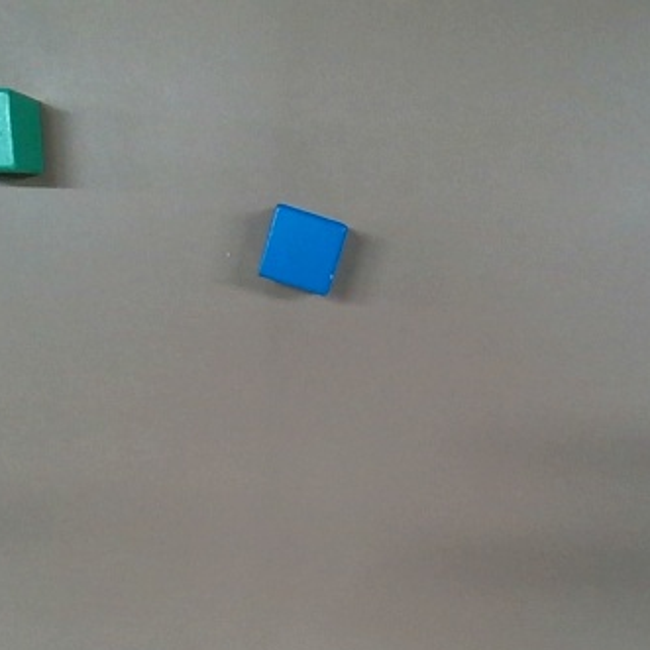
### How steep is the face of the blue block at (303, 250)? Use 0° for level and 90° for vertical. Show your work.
Normal (right, down, forward): (-0.03, 0.13, -0.99)
Up: (-0.03, 0.11, -0.99)
Result: 1 degree

